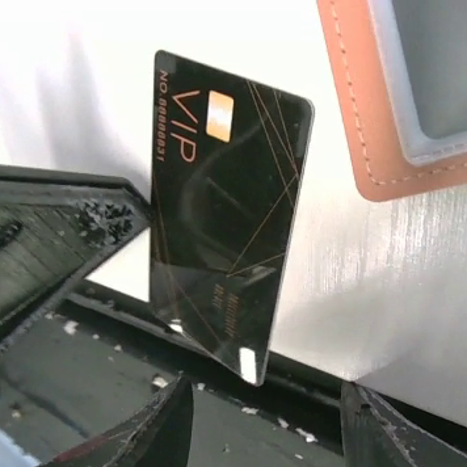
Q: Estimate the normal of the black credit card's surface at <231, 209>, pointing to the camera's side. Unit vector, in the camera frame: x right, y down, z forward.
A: x=-0.69, y=0.25, z=-0.68
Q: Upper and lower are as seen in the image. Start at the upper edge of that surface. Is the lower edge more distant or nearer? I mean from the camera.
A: More distant.
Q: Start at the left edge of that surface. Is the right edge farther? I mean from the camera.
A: No.
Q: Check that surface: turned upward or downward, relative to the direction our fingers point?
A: Up.
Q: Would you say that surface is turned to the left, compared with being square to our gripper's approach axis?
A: Yes.
